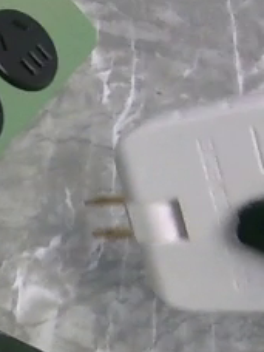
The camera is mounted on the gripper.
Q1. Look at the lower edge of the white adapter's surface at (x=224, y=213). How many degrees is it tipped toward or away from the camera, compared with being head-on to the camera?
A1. Away by 19 deg.

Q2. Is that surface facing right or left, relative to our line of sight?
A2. Left.

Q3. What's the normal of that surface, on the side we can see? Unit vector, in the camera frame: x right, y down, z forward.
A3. [-0.27, 0.27, -0.92]

